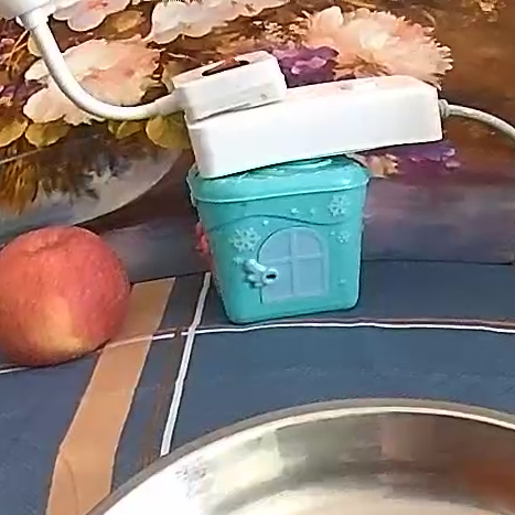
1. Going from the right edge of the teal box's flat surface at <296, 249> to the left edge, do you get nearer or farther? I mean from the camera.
nearer
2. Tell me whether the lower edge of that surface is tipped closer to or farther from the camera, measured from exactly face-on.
farther
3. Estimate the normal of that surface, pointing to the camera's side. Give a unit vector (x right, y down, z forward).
(0.17, 0.41, -0.90)
